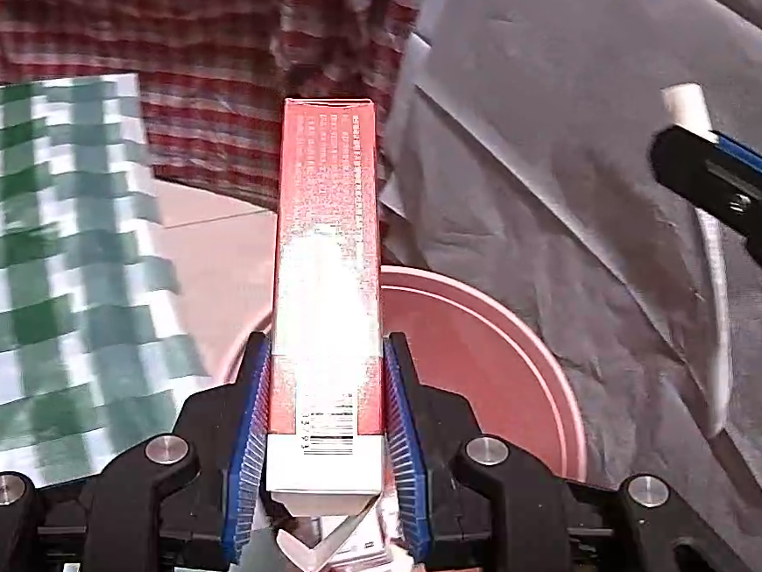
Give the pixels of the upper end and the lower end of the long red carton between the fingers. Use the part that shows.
(327,100) and (328,516)
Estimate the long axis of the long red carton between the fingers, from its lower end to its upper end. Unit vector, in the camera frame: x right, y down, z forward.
[-0.04, -0.94, 0.35]
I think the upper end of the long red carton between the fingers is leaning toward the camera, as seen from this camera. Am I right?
No.
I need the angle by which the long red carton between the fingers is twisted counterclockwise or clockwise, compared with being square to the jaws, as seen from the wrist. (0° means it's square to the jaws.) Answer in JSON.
{"direction": "none", "degrees": 0}
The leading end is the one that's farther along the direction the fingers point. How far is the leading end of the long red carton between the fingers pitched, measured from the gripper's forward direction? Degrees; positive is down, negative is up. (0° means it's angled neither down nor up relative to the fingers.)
-46
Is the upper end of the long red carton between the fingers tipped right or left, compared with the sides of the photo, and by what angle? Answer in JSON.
{"direction": "none", "degrees": 0}
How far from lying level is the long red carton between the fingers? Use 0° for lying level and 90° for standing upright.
15 degrees.
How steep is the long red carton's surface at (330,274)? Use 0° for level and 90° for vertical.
18 degrees.
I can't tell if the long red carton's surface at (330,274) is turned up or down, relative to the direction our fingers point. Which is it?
Up.
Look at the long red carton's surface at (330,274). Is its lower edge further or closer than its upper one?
Closer.
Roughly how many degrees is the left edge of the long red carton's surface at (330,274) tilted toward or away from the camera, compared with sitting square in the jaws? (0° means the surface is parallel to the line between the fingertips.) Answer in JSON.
{"direction": "none", "degrees": 0}
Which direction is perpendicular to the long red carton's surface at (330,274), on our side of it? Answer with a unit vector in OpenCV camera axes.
[0.09, -0.36, -0.93]
